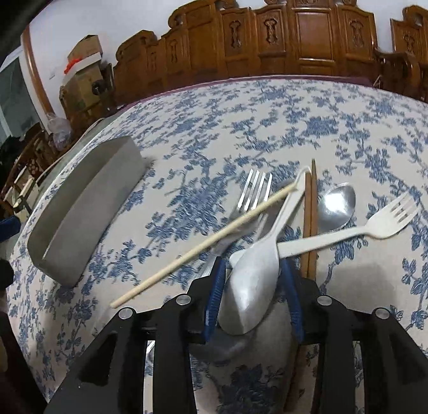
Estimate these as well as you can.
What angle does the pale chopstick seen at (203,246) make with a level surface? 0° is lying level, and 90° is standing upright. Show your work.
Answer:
Ends: right (296,184); left (111,308)
Axis, left to right (right, down, forward): x=0.84, y=-0.54, z=0.07
Up: x=-0.30, y=-0.64, z=-0.71
Result: 2 degrees
